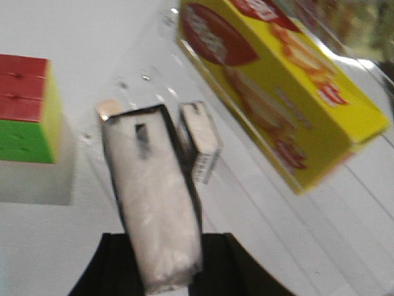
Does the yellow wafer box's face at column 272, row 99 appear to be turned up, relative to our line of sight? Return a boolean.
False
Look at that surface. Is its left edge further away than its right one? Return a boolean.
True
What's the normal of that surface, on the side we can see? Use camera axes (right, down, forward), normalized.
(-0.81, 0.41, -0.43)
